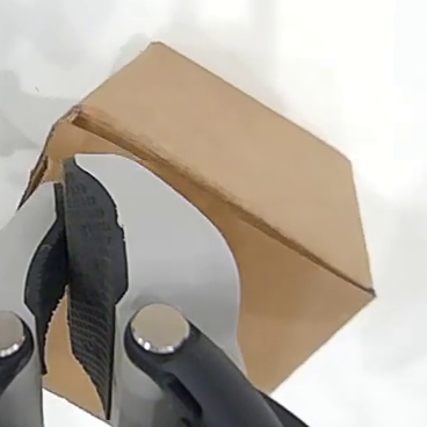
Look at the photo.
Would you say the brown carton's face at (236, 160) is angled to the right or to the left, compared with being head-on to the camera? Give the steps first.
Normal (right, down, forward): [0.53, -0.72, -0.45]
Result: right
